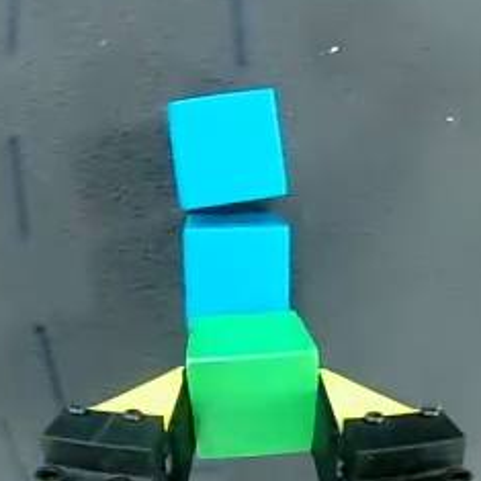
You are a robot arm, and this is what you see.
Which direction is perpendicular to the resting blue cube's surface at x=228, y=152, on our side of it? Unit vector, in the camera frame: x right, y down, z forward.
[0.06, 0.15, -0.99]
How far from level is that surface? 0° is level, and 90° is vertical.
2 deg
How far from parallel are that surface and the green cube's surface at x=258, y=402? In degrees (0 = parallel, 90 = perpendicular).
0 deg
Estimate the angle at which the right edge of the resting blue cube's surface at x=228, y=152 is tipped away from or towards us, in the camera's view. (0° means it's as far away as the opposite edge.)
away from us by 2 deg
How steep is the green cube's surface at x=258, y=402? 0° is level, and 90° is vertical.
2 deg
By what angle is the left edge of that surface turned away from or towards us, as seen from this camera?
towards us by 6 deg
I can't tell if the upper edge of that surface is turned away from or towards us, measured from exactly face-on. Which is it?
towards us
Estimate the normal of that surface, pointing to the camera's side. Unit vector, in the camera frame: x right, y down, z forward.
[0.05, 0.15, -0.99]
